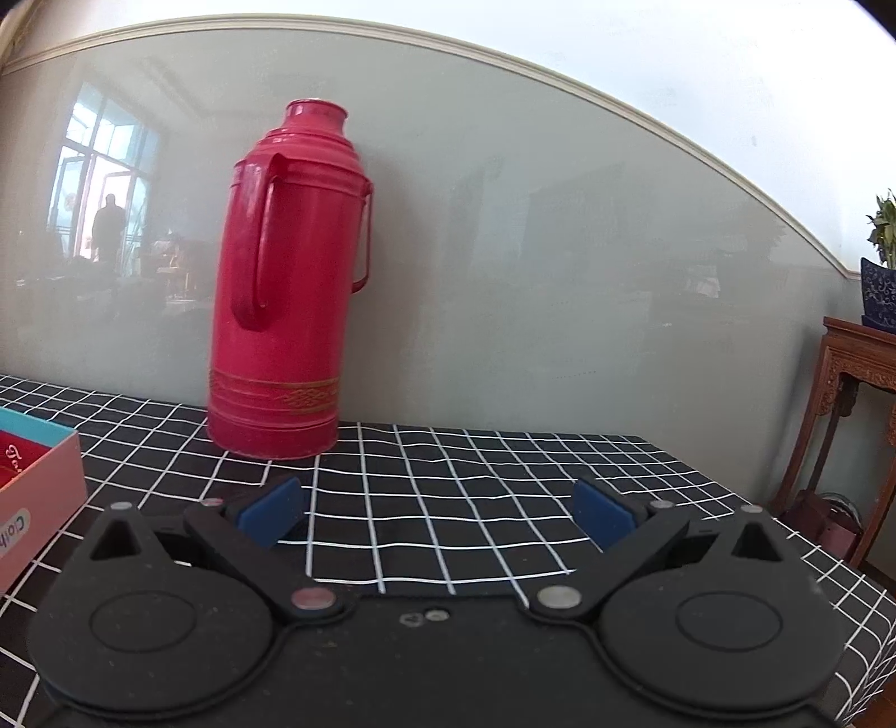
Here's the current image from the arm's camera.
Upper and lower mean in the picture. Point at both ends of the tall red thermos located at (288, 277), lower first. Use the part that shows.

(278, 459) and (319, 99)

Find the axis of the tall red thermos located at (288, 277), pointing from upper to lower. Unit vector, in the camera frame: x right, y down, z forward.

x=-0.16, y=0.96, z=0.22

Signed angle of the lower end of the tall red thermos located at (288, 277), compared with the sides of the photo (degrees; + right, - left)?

-7

